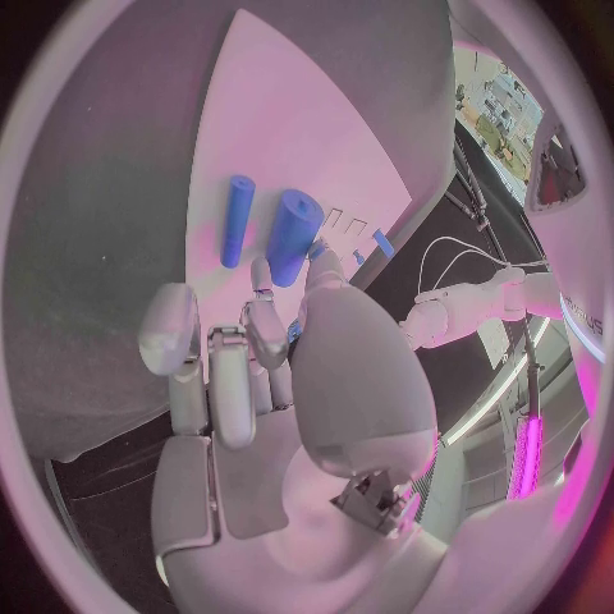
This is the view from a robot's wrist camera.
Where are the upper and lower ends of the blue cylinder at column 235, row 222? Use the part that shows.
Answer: column 244, row 176 and column 229, row 268
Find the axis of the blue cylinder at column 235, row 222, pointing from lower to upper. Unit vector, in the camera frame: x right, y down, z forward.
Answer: x=0.43, y=-0.57, z=-0.70
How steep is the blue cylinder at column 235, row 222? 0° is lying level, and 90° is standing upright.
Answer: 1°
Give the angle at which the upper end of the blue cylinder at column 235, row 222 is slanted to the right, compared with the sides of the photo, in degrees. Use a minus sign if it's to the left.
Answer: 10
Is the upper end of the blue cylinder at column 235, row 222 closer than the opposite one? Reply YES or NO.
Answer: YES
